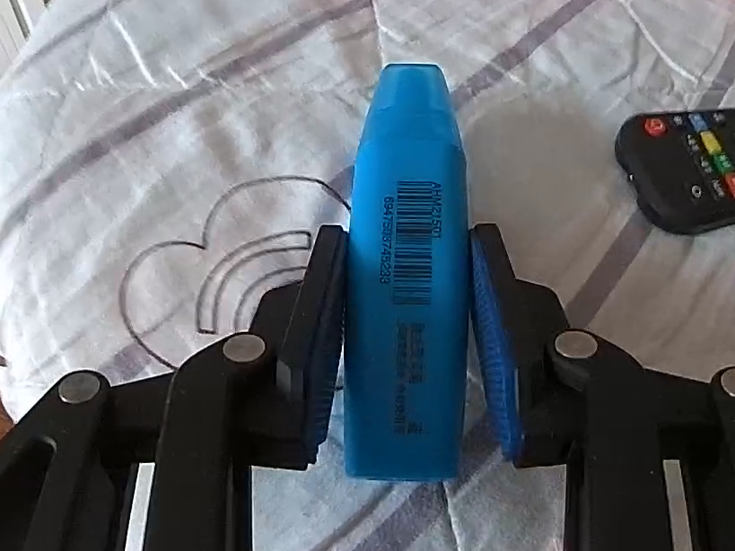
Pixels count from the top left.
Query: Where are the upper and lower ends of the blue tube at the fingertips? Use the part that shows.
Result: (407, 64) and (404, 480)
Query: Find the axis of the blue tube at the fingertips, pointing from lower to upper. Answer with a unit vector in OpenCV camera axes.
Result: [0.03, -0.98, 0.21]
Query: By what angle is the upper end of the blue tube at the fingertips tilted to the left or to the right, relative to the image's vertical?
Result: 0 deg
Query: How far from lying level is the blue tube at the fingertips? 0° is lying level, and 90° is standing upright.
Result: 16 deg
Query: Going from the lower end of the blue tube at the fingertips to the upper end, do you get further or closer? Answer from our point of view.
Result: further
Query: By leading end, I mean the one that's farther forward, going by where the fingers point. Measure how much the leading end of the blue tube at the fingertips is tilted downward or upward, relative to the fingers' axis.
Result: 44 deg up
